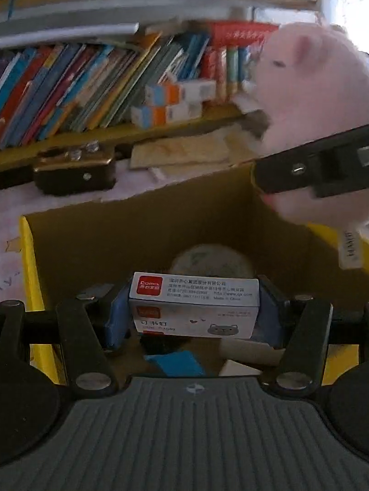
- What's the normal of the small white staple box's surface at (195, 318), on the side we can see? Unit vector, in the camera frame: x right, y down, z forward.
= (-0.09, 0.63, -0.77)
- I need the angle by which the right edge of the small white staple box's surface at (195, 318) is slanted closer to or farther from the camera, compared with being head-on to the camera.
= 6° closer to the camera
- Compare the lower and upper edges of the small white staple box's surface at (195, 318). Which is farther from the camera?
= the lower edge
